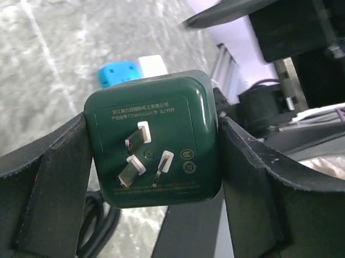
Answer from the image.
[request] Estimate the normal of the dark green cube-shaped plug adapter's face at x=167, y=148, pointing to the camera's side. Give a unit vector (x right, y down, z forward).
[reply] [-0.13, 0.21, -0.97]
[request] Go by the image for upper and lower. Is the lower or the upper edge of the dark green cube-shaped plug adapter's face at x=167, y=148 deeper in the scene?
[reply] lower
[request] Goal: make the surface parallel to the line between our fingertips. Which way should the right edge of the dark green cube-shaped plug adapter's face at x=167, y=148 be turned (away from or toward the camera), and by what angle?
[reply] turn it away from the camera by 7°
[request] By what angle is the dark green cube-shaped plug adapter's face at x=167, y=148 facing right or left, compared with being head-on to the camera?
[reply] left by 9°
